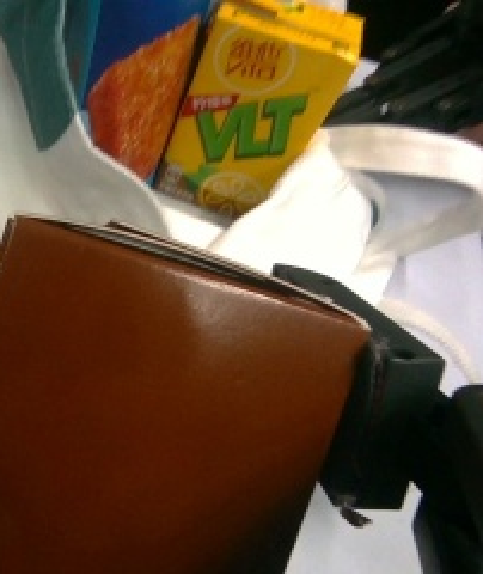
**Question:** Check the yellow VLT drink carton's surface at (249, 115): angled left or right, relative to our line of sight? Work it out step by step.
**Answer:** Normal (right, down, forward): x=-0.16, y=0.73, z=-0.67
Result: Left

